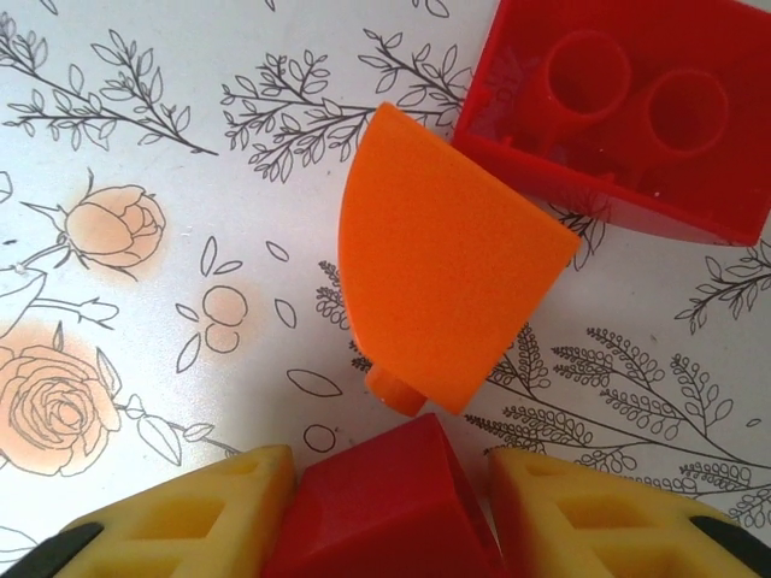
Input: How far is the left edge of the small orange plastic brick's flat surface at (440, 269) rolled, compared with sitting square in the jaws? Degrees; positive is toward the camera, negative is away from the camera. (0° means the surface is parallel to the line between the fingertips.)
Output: -1
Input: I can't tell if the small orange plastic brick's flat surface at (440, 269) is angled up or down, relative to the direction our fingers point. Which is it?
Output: Up.
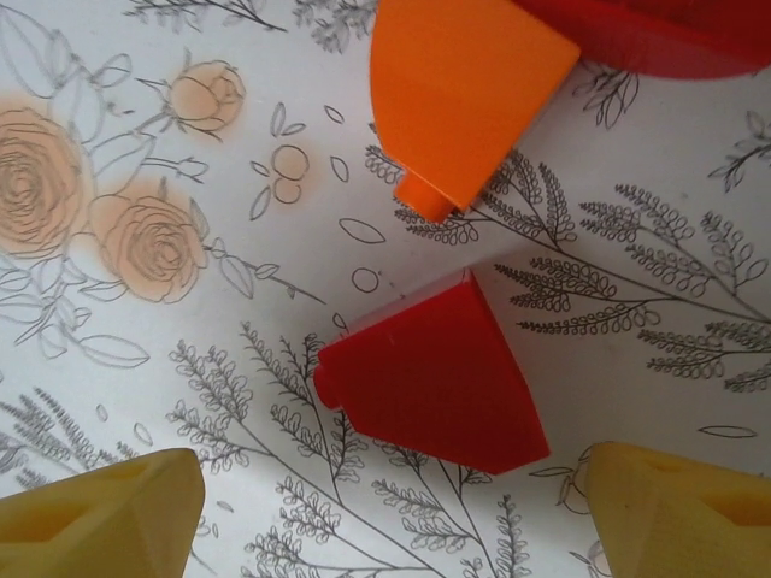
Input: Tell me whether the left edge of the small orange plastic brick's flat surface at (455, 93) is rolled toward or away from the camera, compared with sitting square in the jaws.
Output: Away.
